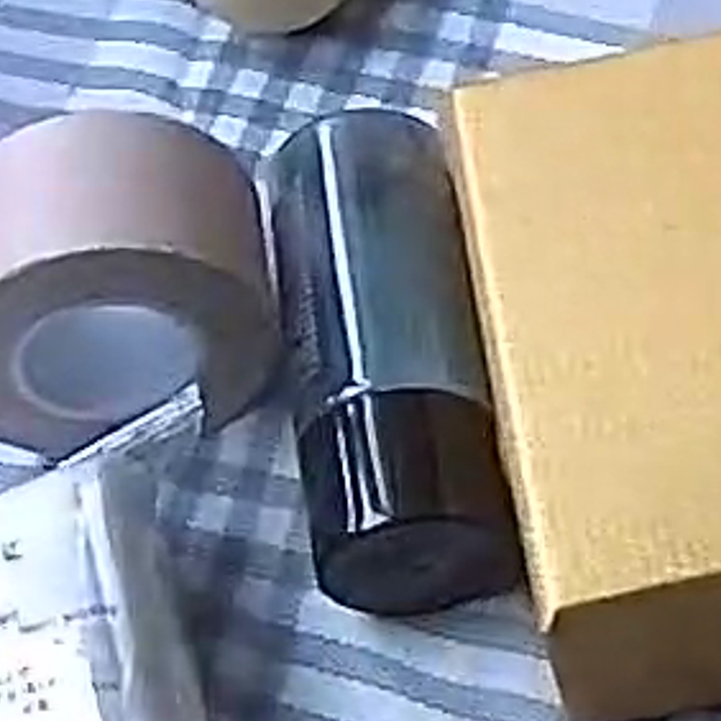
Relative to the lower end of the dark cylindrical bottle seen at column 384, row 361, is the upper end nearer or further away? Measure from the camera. Further away.
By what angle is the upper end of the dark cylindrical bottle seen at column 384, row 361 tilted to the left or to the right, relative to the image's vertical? 9 degrees to the left.
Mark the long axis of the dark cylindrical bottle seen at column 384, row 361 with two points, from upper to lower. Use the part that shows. column 347, row 110 and column 427, row 611
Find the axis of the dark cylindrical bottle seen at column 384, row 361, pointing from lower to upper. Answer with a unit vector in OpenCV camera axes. x=-0.13, y=-0.86, z=0.50
